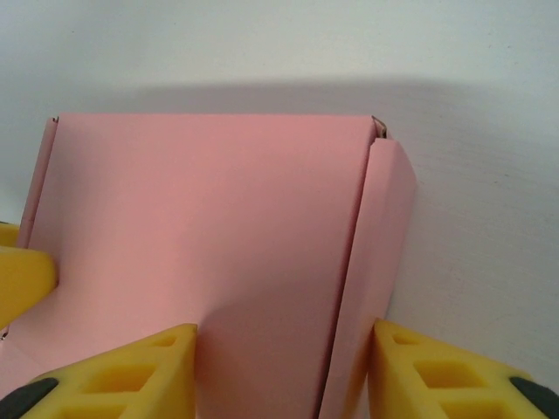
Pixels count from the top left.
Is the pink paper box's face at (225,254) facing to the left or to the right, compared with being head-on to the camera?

left

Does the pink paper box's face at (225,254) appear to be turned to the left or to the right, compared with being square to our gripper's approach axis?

left

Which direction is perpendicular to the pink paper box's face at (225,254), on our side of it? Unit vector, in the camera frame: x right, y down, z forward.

(-0.48, -0.13, -0.87)

